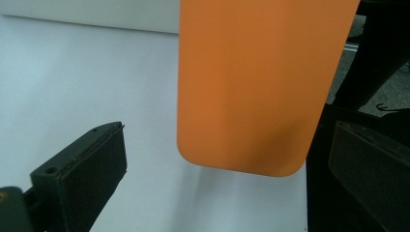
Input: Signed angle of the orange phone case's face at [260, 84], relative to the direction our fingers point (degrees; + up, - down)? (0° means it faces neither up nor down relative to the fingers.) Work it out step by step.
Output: Normal (right, down, forward): (-0.14, 0.43, -0.89)
Fingers: (0.00, -0.30, 0.95)
Result: -8
